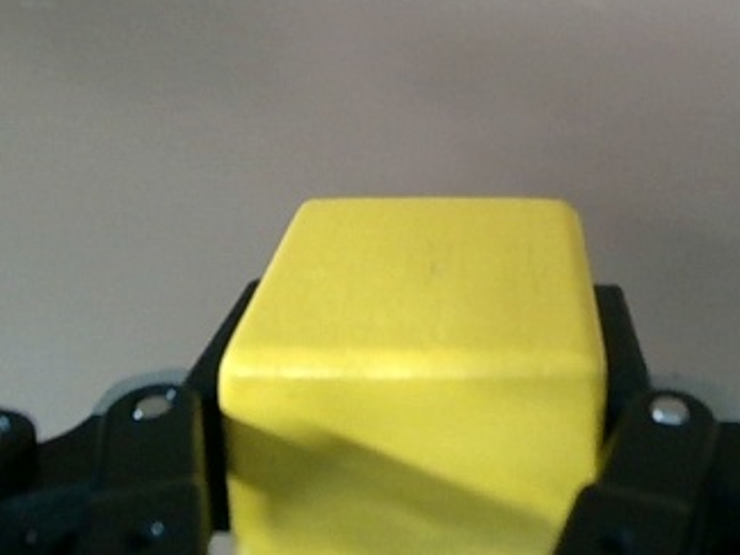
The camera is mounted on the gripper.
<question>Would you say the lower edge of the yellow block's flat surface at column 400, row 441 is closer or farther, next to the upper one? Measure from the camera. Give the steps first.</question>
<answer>Normal (right, down, forward): (-0.16, 0.46, -0.87)
Result: farther</answer>
